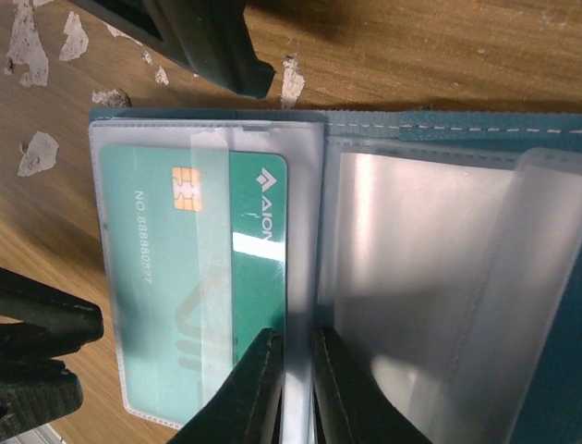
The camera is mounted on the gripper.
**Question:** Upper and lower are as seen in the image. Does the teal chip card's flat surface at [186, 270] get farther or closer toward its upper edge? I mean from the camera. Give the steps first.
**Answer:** Normal (right, down, forward): [-0.43, 0.23, -0.87]
Result: closer

